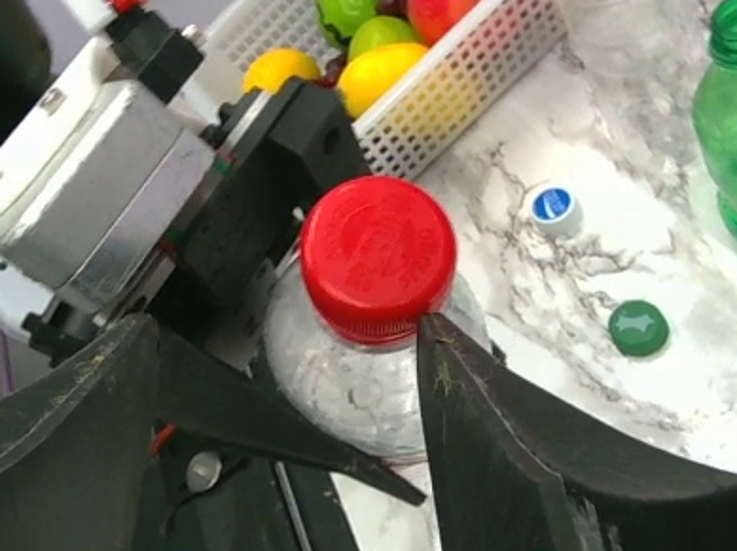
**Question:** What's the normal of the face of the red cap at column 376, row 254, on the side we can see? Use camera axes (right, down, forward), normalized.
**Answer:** x=-0.03, y=-0.35, z=-0.94

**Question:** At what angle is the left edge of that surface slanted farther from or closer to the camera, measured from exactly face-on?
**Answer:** farther from the camera by 1 degree

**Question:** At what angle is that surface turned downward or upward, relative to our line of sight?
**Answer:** upward by 22 degrees

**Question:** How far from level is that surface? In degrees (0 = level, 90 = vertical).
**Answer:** 30 degrees

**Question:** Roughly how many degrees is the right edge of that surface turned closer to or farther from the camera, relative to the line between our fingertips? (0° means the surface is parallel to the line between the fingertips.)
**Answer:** closer to the camera by 5 degrees

